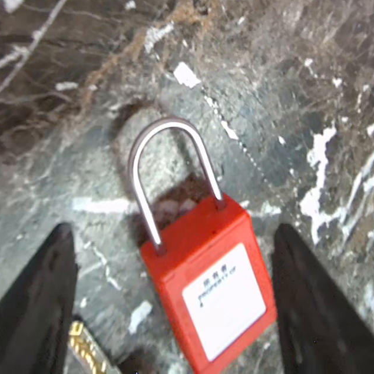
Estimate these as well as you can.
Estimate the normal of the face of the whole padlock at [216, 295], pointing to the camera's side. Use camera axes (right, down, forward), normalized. [0.45, 0.37, -0.81]
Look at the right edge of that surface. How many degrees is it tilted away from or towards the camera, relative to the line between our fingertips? away by 24°
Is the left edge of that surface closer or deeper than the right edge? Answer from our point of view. closer
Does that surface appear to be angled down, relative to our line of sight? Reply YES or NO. YES
